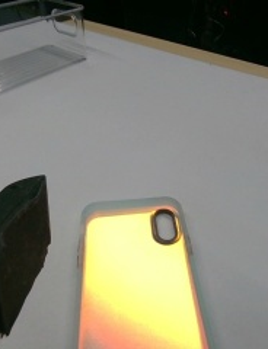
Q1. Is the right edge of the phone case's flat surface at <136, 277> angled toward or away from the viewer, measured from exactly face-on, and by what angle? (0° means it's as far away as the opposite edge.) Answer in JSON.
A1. {"direction": "none", "degrees": 0}

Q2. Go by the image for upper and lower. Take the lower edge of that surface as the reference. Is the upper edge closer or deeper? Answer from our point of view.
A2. Deeper

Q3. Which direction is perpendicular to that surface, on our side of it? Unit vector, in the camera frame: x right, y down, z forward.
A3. (-0.01, -0.75, -0.66)

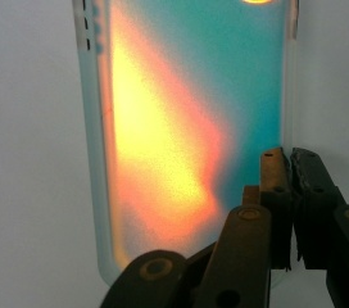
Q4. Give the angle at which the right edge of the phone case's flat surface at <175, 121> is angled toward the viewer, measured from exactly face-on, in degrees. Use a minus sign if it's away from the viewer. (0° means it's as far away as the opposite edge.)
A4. 16

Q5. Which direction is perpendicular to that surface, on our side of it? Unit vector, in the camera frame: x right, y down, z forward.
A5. (-0.28, 0.20, -0.94)

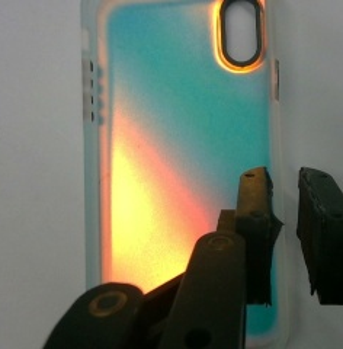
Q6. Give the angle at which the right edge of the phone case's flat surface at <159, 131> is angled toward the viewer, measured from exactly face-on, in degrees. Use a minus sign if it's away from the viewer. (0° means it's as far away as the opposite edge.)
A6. 18

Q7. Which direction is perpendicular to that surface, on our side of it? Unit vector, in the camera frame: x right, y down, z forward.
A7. (-0.27, -0.02, -0.96)

